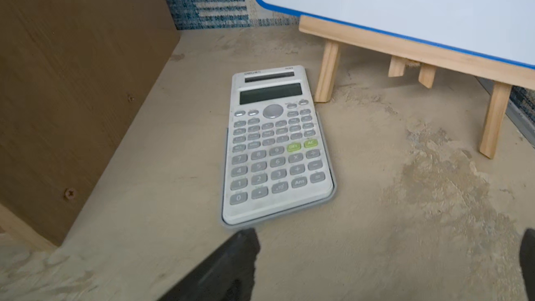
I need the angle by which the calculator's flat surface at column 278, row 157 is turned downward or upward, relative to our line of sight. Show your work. Normal (right, down, forward): (-0.17, -0.65, -0.74)
Result: Up by 40 degrees.
